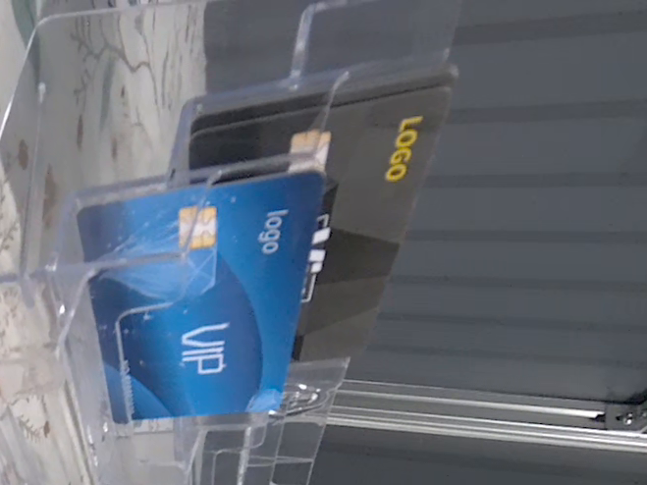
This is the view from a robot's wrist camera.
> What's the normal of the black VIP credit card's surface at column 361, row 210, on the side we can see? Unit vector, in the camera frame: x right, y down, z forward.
[0.16, 0.72, -0.68]
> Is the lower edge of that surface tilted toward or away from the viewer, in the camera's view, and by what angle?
away by 45 degrees
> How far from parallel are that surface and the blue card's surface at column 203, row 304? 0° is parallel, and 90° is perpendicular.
1 degree
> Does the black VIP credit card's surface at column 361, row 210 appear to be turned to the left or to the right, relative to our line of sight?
right
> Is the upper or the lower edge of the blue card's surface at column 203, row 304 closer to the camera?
upper
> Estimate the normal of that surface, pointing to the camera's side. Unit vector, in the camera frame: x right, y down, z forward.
[0.15, 0.72, -0.68]
